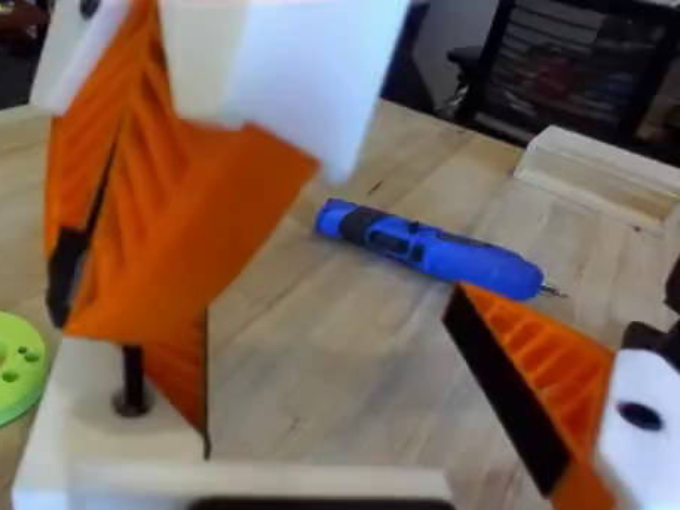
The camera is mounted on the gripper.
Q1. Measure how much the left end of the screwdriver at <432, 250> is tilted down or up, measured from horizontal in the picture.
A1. 19° up

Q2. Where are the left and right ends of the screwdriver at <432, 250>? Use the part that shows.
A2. <318, 212> and <566, 295>

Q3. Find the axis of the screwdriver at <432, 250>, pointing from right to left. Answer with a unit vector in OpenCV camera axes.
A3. [-0.93, -0.35, 0.12]

